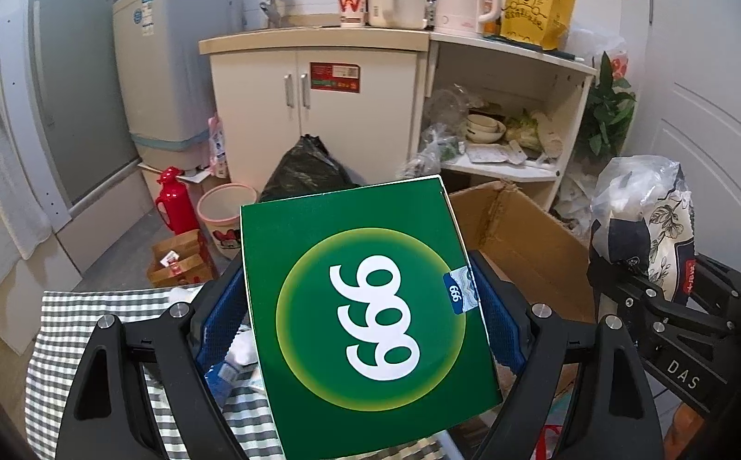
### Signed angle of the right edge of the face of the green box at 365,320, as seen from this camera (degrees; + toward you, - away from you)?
-4

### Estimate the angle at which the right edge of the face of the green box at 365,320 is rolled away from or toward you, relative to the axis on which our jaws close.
Away by 2°.

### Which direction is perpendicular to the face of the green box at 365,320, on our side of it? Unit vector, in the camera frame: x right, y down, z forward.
(0.09, -0.37, -0.93)

